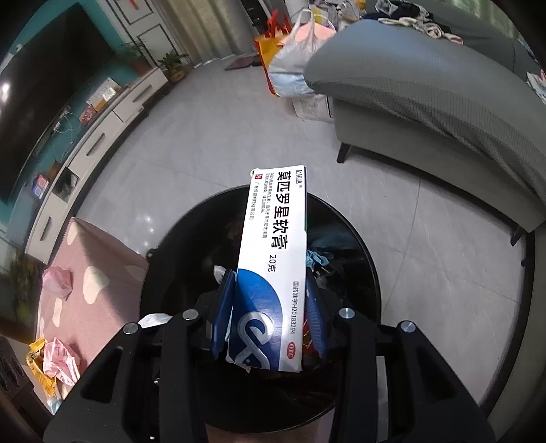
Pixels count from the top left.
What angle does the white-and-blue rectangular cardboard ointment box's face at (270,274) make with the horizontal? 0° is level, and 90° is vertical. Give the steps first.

Normal (right, down, forward): (-0.27, -0.48, -0.83)
Up: (-0.27, -0.43, -0.86)
Result: 3 degrees.

